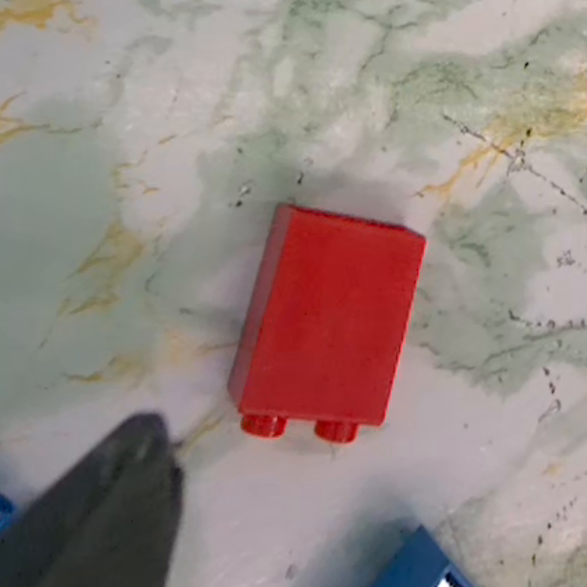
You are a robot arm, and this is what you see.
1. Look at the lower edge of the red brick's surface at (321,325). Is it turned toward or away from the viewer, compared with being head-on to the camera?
Away from the viewer
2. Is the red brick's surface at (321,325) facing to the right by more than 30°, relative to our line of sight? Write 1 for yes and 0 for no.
0
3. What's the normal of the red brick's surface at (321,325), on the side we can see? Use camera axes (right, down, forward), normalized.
(0.20, 0.22, -0.95)
